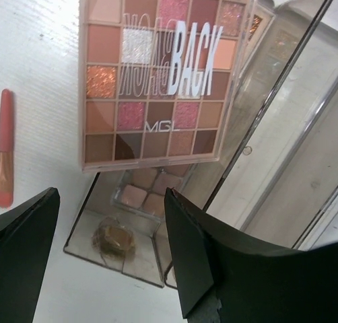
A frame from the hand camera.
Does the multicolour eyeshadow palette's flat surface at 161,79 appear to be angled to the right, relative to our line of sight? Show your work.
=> Normal (right, down, forward): (0.43, 0.39, -0.81)
Result: Yes
